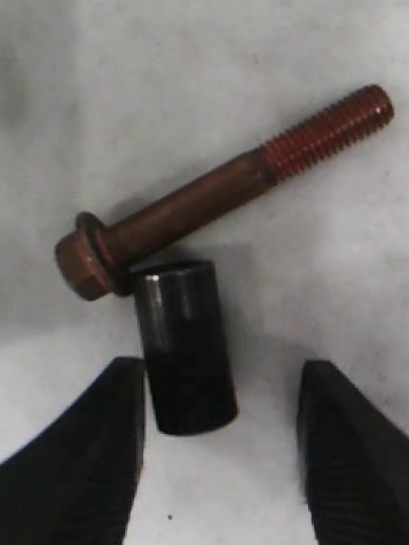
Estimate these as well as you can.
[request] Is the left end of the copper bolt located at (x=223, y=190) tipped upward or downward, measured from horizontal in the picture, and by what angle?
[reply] Down by 29 degrees.
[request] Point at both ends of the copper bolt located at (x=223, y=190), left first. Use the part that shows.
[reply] (x=64, y=276) and (x=389, y=99)
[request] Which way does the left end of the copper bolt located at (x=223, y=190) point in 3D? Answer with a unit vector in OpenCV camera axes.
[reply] [-0.88, 0.47, 0.10]
